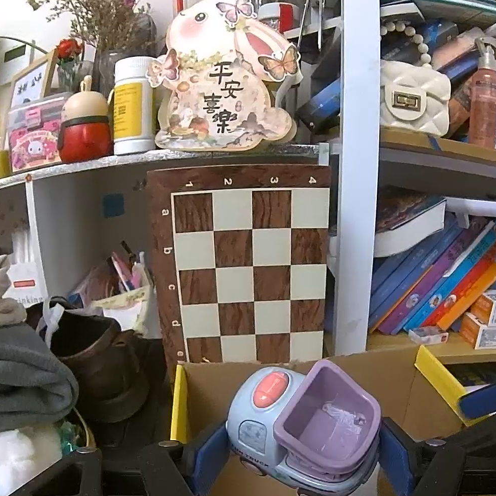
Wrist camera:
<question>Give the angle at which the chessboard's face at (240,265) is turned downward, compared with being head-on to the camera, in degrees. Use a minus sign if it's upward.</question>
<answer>16</answer>
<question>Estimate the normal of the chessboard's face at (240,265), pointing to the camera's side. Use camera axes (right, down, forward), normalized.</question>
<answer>x=0.01, y=0.23, z=-0.97</answer>
